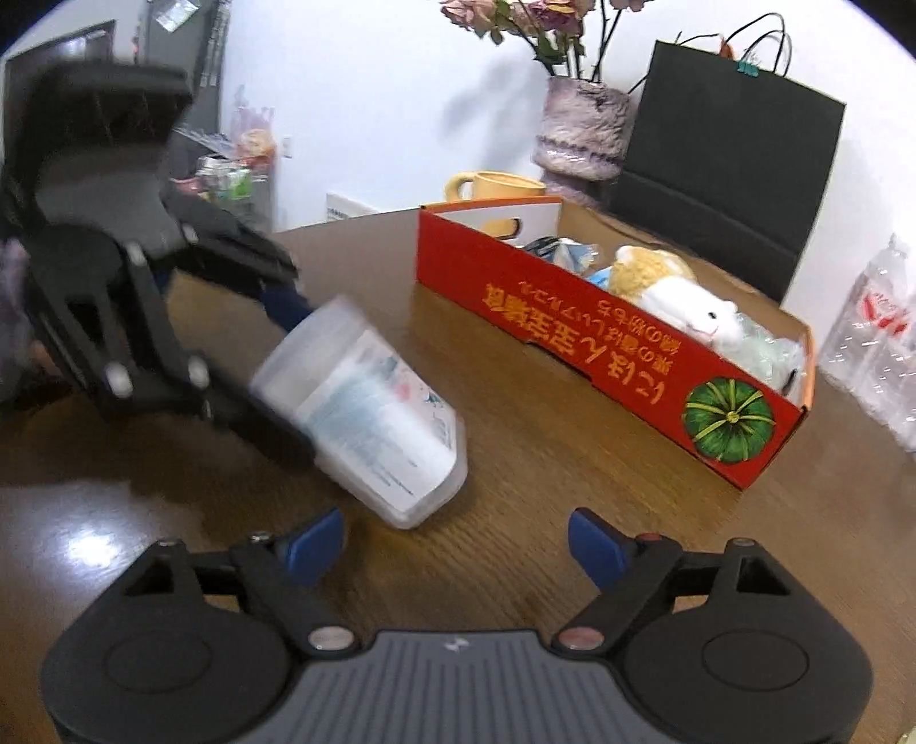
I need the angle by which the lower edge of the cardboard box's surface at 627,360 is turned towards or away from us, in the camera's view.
23° away
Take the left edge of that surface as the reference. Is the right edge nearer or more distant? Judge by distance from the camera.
nearer
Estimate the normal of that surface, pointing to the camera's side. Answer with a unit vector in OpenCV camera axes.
[-0.71, 0.39, -0.59]
